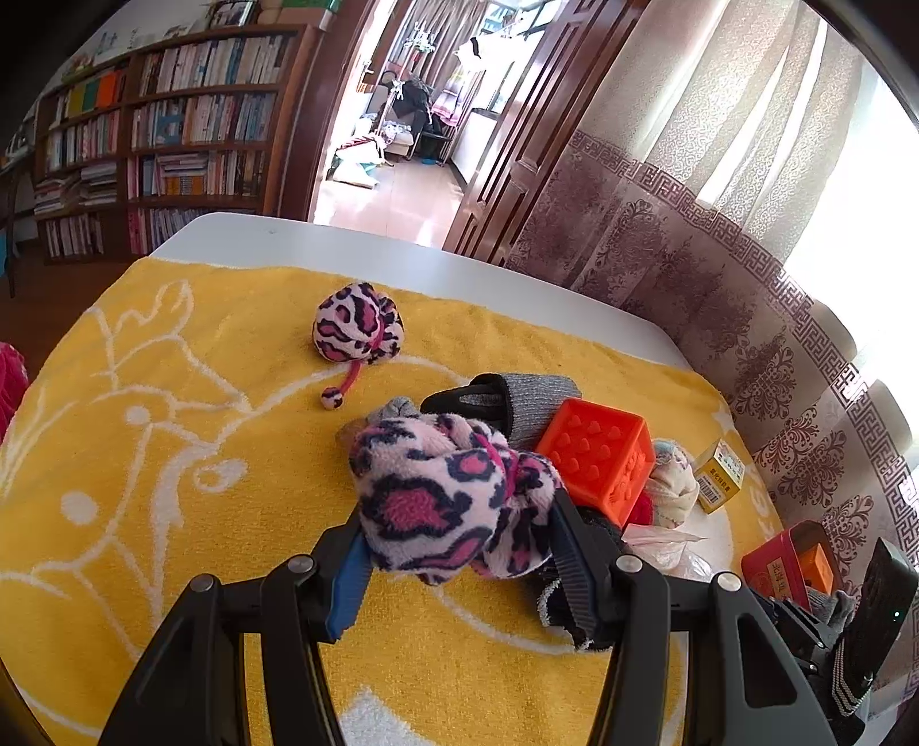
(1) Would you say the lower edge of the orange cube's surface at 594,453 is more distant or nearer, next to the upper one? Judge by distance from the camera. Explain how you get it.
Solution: Normal (right, down, forward): [-0.57, -0.61, -0.56]
Result: nearer
